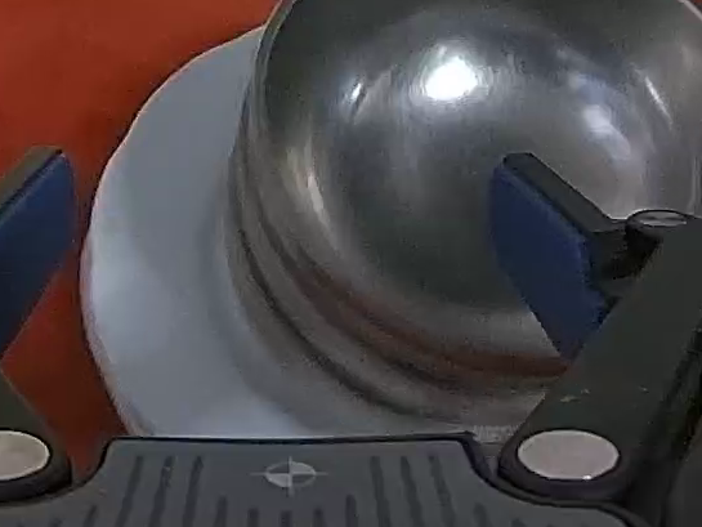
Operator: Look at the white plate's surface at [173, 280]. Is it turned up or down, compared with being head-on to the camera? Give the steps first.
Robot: Normal (right, down, forward): x=0.25, y=-0.45, z=-0.86
Result: up
